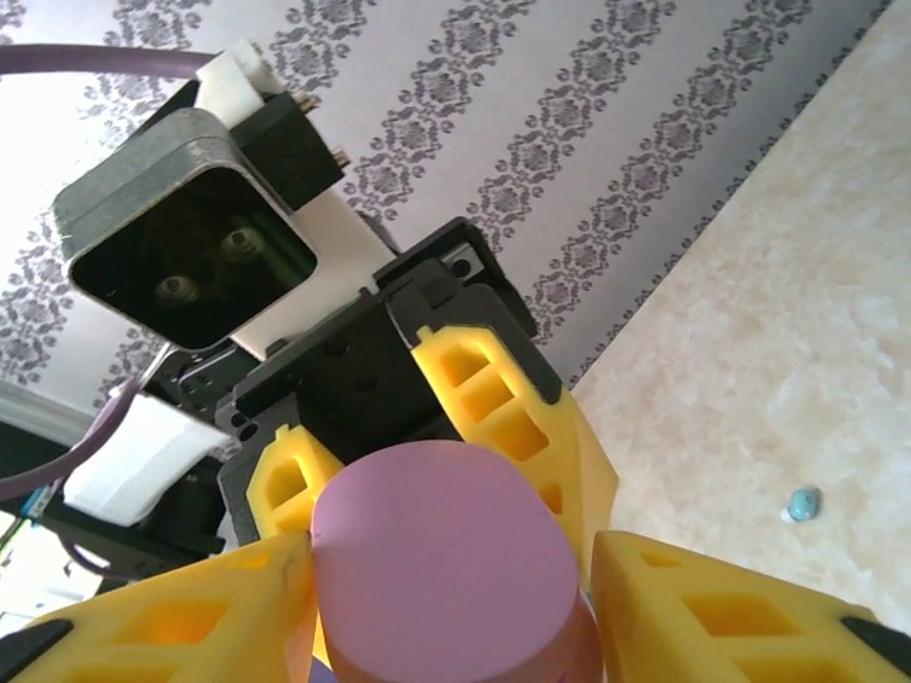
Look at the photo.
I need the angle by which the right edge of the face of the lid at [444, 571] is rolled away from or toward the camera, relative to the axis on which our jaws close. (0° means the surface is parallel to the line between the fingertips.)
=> Toward the camera by 2 degrees.
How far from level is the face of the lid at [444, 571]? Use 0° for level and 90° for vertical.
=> 52 degrees.
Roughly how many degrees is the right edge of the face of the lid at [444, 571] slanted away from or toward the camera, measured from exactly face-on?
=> Toward the camera by 4 degrees.
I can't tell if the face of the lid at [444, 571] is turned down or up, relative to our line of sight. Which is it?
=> Up.
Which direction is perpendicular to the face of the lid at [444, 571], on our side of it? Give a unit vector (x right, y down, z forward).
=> (-0.04, -0.82, -0.57)
